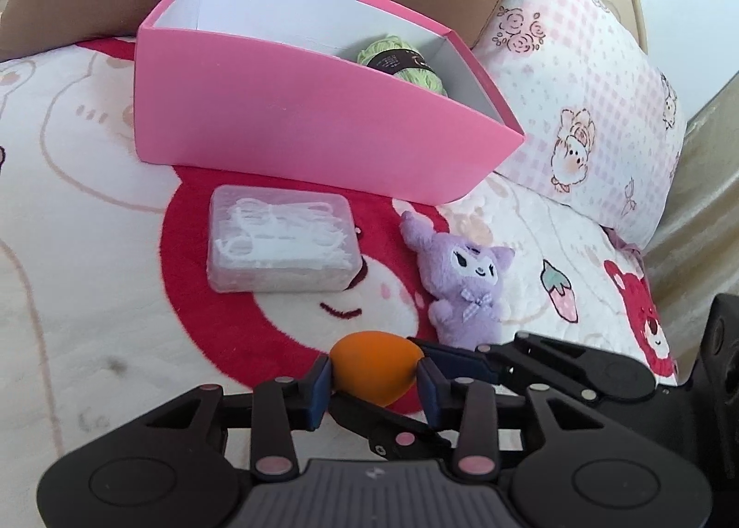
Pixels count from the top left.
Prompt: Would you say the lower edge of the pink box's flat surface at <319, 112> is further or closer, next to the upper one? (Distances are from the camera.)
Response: further

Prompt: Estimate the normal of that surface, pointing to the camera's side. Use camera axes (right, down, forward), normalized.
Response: [0.15, 0.89, -0.43]

